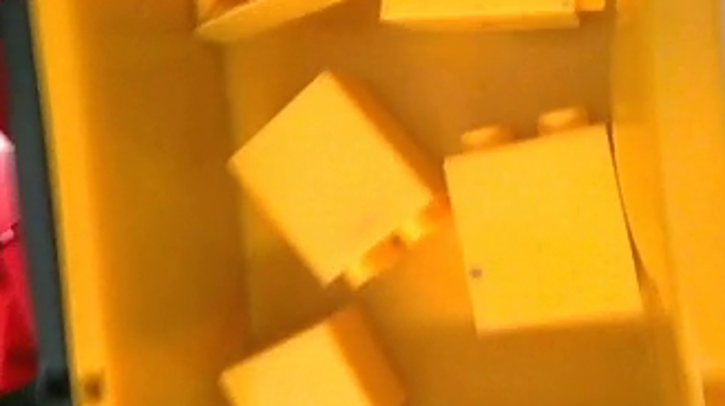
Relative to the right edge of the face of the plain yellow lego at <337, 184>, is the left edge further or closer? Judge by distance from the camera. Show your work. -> Normal (right, down, forward): [-0.25, 0.04, -0.97]
Result: further
